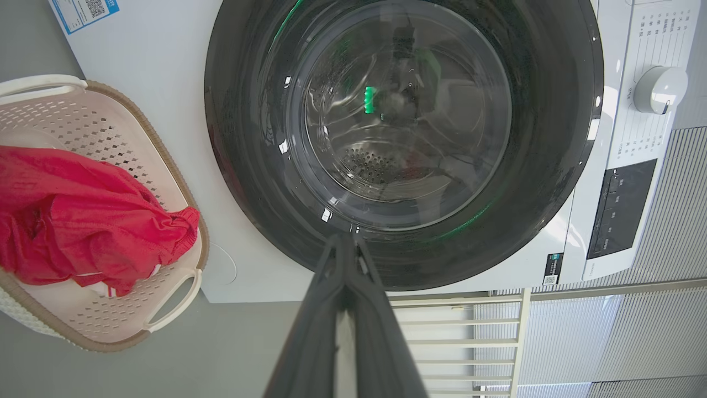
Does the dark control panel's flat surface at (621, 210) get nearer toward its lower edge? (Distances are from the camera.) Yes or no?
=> no
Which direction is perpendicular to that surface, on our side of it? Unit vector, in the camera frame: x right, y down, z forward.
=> x=-0.01, y=0.48, z=-0.88
